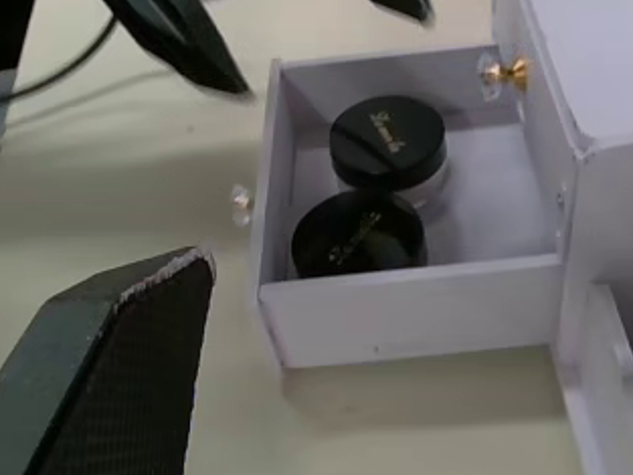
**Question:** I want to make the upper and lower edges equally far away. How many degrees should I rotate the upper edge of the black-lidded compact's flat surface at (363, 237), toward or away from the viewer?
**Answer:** turn it 35 deg toward the viewer

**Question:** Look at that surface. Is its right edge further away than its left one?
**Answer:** no

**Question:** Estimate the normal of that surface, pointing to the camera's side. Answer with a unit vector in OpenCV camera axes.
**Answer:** x=-0.23, y=-0.56, z=-0.80

